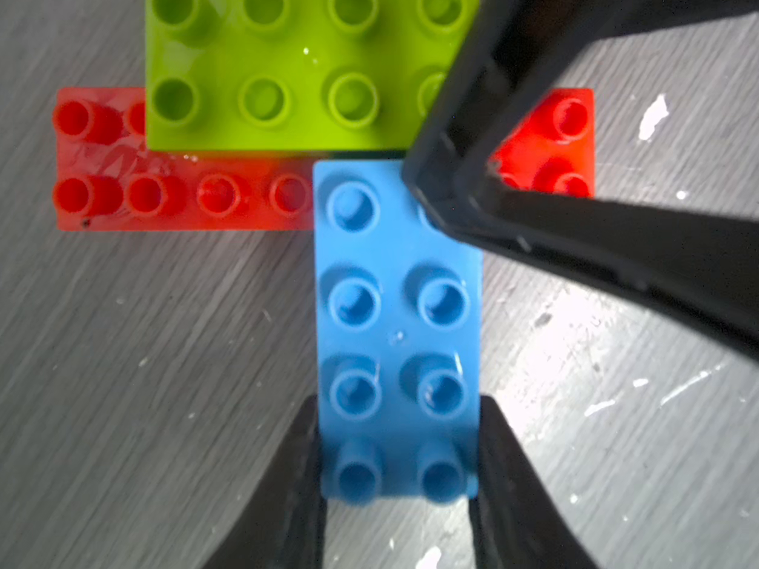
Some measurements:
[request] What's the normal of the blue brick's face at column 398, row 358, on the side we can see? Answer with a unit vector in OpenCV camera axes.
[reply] [0.01, 0.22, -0.97]
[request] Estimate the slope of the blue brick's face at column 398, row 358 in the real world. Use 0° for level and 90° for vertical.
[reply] 1°
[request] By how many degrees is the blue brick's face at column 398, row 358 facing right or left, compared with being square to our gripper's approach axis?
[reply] 3° right
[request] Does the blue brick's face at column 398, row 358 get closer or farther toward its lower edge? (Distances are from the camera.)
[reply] farther
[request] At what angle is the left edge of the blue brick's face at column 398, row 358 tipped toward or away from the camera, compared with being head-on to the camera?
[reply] 4° toward the camera
